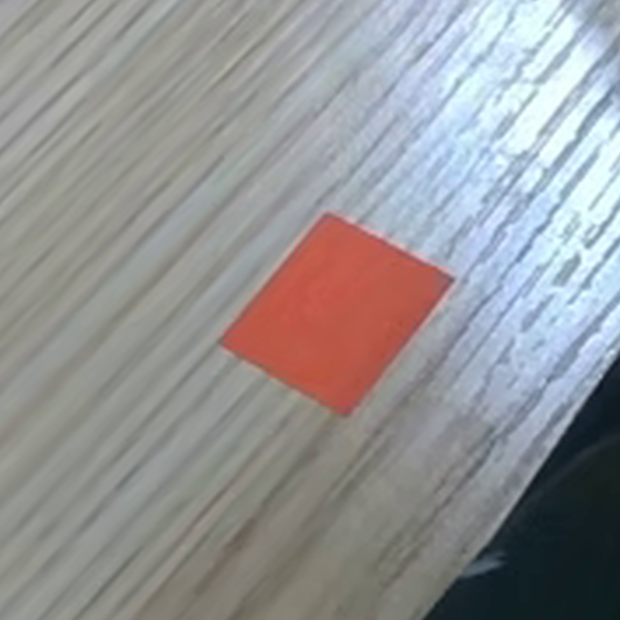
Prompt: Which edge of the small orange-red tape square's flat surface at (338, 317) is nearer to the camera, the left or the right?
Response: Right.

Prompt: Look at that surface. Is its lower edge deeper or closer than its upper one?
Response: Closer.

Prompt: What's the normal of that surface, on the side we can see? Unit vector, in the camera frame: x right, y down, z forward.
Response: x=-0.38, y=-0.39, z=-0.84

